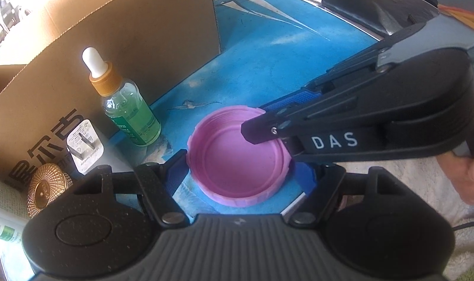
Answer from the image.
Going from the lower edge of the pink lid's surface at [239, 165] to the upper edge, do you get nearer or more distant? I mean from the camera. more distant
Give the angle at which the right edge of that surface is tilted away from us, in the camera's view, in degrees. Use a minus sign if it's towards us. -3
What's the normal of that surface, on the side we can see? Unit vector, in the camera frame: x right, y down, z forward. x=-0.07, y=-0.42, z=-0.91
